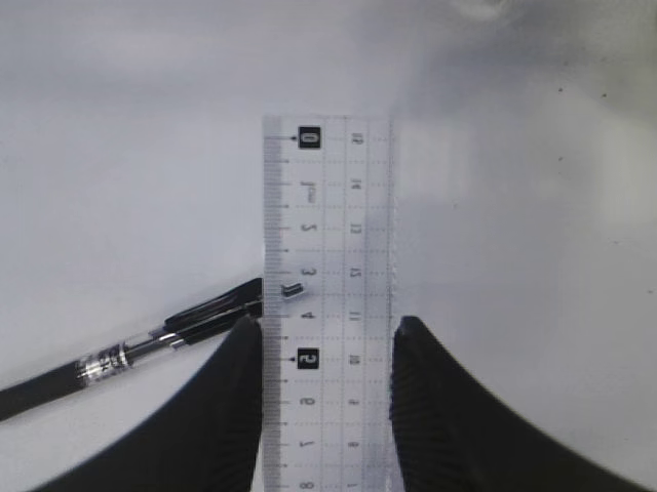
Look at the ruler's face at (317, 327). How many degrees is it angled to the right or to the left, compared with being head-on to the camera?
5° to the right

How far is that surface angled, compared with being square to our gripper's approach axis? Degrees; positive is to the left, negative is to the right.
-5

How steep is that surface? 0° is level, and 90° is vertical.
10°

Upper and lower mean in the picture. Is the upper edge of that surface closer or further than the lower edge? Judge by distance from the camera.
closer

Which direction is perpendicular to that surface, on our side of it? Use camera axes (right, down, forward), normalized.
[0.10, 0.08, -0.99]

